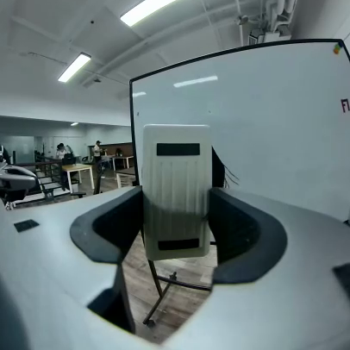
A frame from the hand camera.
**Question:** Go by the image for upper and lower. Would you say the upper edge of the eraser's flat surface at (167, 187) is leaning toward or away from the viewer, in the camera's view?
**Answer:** Toward.

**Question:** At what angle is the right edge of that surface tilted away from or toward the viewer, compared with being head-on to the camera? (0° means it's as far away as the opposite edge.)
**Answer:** 0 degrees.

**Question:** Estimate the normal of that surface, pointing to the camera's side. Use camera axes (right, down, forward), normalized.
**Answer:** x=0.05, y=0.20, z=-0.98

